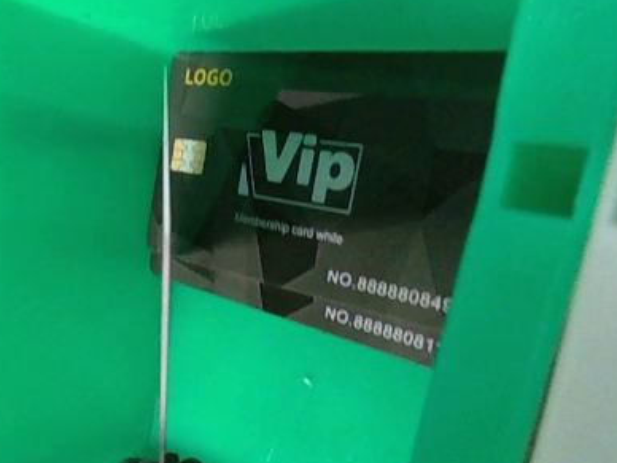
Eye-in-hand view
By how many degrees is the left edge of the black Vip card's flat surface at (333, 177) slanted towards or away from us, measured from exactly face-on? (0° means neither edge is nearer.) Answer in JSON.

{"direction": "away", "degrees": 26}

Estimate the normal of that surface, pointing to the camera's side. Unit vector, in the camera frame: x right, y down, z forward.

[-0.47, 0.01, -0.88]

